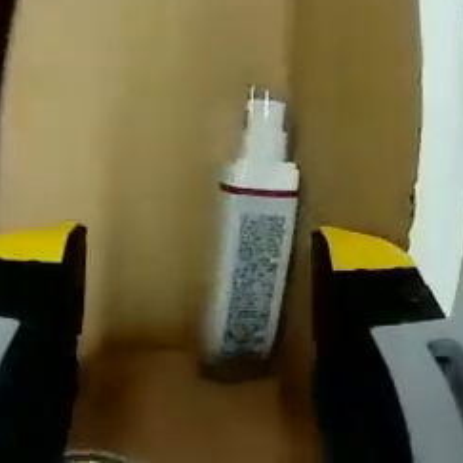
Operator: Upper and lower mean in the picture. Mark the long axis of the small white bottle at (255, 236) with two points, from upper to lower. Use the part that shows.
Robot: (269, 91) and (233, 378)
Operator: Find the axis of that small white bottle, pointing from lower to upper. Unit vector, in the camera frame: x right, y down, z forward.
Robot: x=0.11, y=-0.98, z=-0.18
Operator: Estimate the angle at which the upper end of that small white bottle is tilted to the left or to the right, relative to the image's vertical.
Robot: 7 degrees to the right
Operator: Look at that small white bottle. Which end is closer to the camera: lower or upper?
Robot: the upper end
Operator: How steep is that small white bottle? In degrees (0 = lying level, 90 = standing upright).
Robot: 3 degrees
